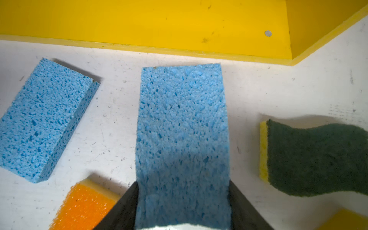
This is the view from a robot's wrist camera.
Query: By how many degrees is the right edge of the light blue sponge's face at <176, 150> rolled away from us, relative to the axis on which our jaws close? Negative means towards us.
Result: -3
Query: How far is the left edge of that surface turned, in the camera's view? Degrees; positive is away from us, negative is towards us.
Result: 5
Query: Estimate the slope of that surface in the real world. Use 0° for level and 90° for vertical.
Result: 9 deg
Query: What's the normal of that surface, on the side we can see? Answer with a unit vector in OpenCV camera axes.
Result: [-0.04, -0.35, -0.93]
